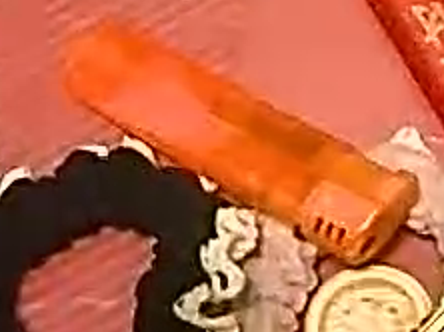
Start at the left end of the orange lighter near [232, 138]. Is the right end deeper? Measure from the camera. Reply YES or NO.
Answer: NO
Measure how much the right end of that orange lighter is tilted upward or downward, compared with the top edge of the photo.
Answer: 32° down
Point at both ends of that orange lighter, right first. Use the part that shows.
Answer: [396, 235] and [72, 36]
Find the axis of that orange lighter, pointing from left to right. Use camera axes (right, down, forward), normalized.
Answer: [0.74, 0.48, -0.48]
